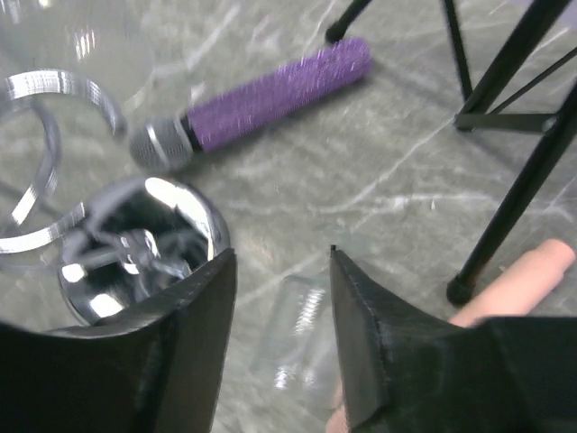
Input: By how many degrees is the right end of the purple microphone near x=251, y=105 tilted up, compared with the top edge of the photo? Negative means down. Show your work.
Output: Ends: right x=369, y=51; left x=135, y=161
Result: 25
